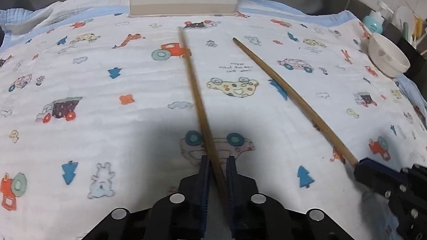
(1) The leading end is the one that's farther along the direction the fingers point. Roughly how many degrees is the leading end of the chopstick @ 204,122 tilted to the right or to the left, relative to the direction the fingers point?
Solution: 18° left.
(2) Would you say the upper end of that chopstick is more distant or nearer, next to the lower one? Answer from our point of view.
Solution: More distant.
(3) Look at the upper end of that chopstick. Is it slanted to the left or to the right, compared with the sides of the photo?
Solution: Left.
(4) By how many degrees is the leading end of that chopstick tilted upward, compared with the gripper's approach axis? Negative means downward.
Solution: 37
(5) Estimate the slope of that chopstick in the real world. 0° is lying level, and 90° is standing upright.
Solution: 1°.
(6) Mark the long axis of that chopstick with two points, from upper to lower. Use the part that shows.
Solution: 180,26 and 230,218
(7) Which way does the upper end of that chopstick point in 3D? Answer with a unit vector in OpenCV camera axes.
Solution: (-0.24, -0.79, 0.57)
